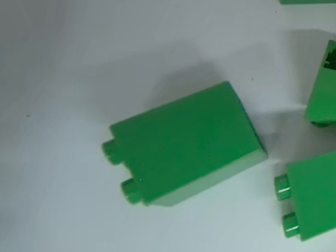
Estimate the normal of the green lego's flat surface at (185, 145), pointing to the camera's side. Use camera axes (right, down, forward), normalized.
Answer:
[-0.23, -0.16, -0.96]
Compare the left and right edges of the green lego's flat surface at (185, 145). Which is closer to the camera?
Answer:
the right edge
